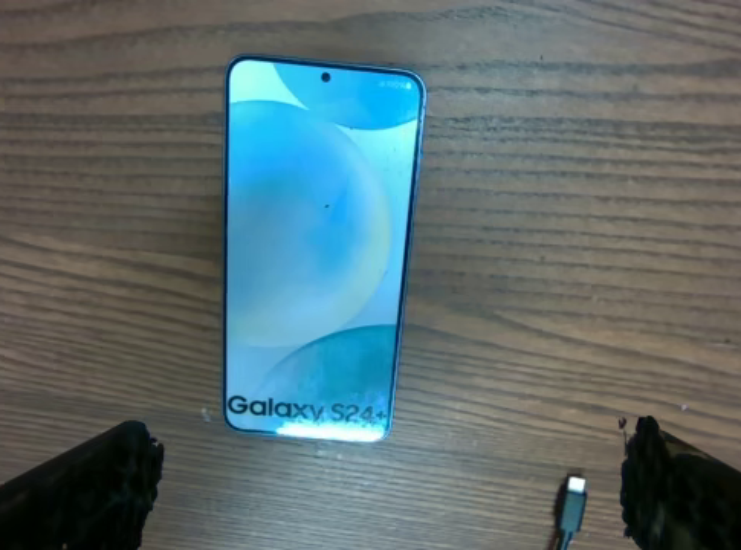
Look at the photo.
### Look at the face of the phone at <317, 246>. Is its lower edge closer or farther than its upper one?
Farther.

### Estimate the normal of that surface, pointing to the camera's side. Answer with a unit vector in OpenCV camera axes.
x=-0.03, y=0.27, z=-0.96

